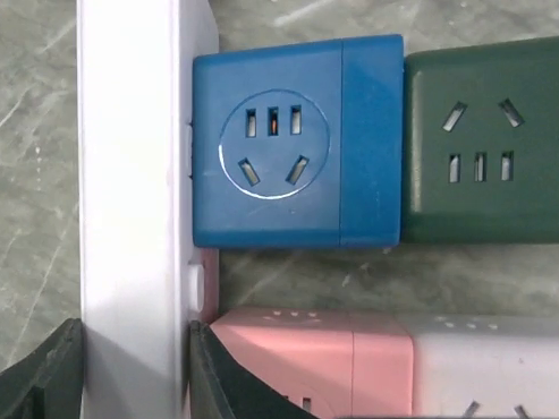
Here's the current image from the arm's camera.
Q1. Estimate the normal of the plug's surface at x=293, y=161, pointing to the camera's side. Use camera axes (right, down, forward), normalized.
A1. (-0.04, -0.06, -1.00)

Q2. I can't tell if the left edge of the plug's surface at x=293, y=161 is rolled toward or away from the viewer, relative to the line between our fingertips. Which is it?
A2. Away.

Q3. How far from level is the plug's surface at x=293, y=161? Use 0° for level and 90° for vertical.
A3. 4 degrees.

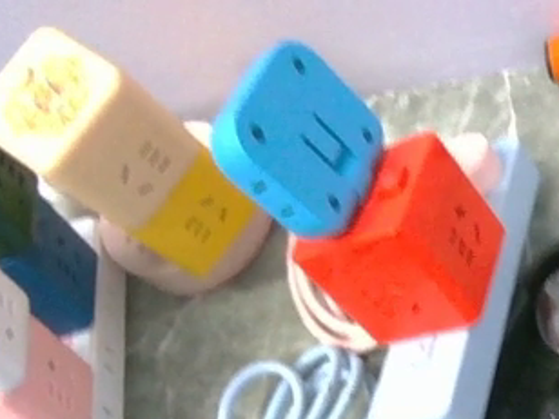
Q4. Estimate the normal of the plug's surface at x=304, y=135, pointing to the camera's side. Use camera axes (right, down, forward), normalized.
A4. (0.59, -0.38, -0.72)

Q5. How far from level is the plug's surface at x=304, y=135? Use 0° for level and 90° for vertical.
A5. 69 degrees.

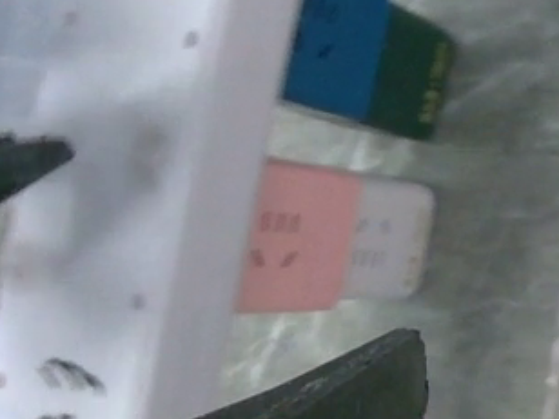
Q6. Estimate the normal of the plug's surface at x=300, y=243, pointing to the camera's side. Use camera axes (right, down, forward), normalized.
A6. (0.62, 0.14, -0.78)

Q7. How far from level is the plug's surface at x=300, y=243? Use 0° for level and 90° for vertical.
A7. 89 degrees.

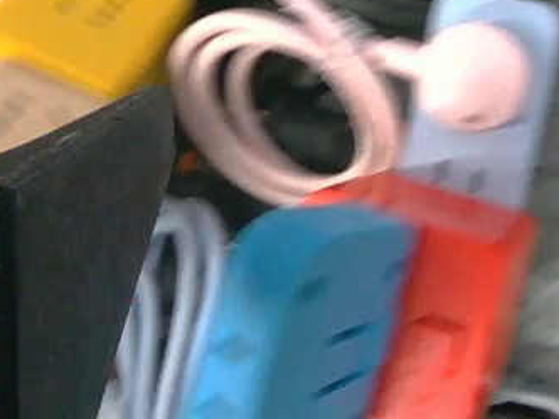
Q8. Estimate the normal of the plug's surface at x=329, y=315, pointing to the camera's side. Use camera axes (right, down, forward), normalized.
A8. (0.74, 0.35, -0.57)

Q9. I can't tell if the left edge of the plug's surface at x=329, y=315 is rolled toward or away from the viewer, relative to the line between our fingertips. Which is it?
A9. Toward.

